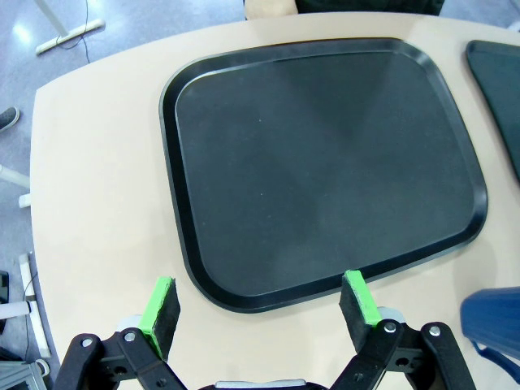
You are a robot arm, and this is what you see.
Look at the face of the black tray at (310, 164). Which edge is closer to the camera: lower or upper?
lower
